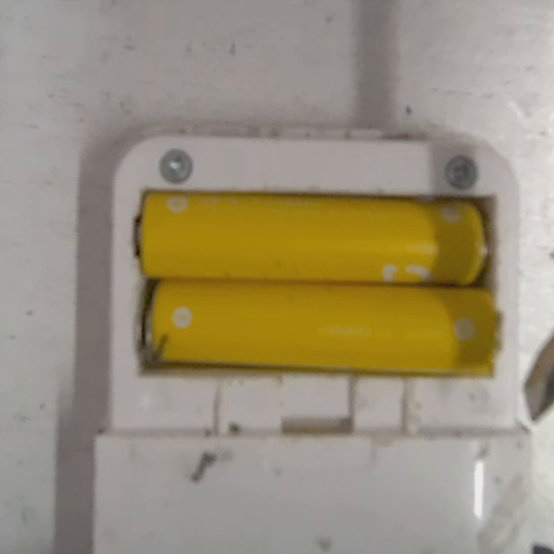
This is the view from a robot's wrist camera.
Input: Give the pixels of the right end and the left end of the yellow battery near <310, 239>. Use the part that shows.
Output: <486, 247> and <139, 231>
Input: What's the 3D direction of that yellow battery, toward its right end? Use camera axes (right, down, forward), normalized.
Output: [1.00, 0.04, -0.02]
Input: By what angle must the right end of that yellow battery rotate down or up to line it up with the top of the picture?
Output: turn it up by 3 degrees
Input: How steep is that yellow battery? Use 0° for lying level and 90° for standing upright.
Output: 4 degrees
